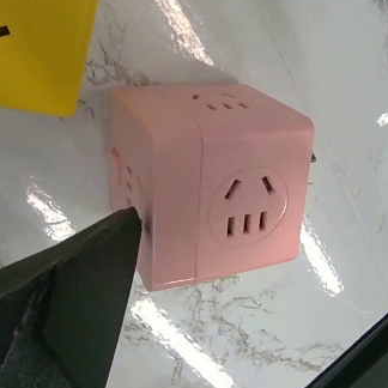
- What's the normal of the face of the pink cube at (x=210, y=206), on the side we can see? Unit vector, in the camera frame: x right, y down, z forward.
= (0.33, 0.42, -0.85)
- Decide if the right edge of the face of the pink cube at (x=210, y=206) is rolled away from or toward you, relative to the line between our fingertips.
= Away from me.
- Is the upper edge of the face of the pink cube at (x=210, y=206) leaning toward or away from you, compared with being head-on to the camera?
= Toward me.
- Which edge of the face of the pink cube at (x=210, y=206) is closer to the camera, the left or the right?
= The left edge.
